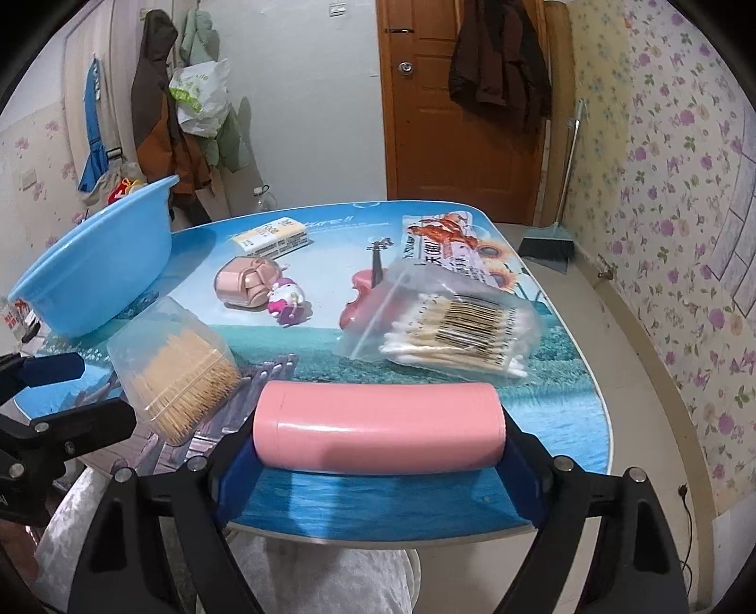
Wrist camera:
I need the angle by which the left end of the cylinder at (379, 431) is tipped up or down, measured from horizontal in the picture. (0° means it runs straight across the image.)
0°
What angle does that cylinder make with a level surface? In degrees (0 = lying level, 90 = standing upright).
4°
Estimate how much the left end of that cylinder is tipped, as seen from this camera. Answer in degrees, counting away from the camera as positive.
-1
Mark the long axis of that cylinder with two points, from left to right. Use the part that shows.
(253, 424) and (504, 424)
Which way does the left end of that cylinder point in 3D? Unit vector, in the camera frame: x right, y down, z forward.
(-1.00, -0.01, -0.01)
